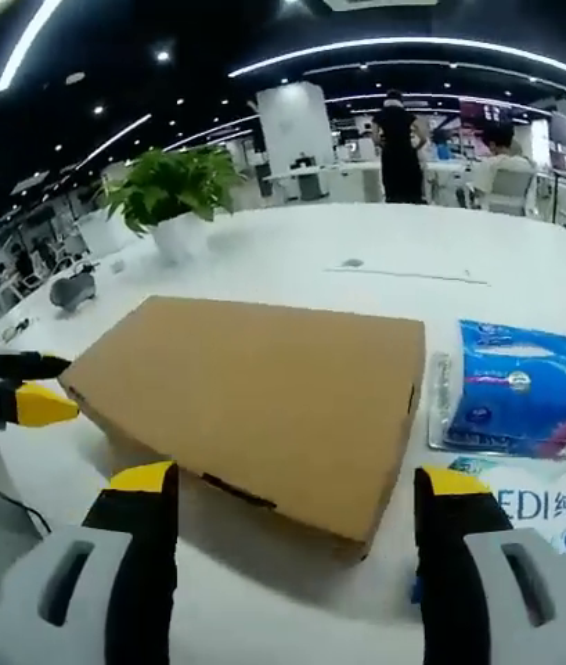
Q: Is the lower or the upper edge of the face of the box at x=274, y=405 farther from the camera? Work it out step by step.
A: Normal (right, down, forward): (-0.22, -0.79, -0.57)
Result: Upper
